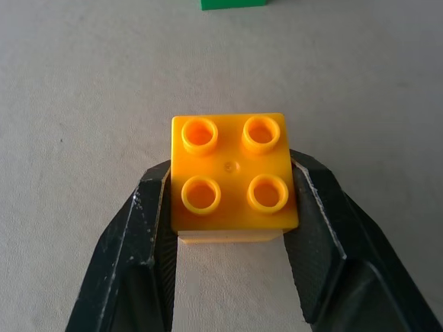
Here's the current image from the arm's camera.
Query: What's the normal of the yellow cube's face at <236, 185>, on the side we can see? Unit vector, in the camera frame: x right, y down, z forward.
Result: [0.01, -0.27, -0.96]
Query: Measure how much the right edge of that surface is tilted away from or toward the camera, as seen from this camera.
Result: Away from the camera by 3°
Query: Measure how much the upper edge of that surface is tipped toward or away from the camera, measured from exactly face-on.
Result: Away from the camera by 12°
